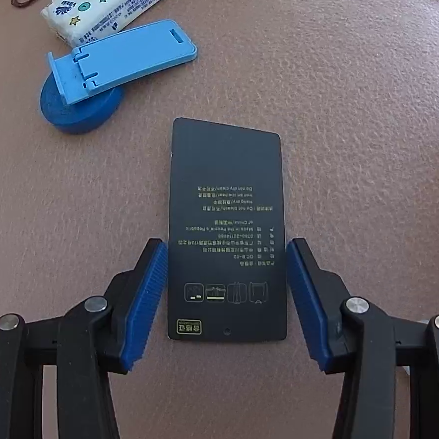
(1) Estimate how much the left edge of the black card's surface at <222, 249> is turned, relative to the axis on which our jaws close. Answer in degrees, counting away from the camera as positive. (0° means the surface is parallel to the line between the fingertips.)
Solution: 1
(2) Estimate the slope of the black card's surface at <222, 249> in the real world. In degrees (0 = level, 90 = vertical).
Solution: 4°.
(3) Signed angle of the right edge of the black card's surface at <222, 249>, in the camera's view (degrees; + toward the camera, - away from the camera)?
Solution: 1
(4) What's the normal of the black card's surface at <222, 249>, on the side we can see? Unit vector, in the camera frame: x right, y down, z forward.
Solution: x=-0.03, y=-0.14, z=-0.99
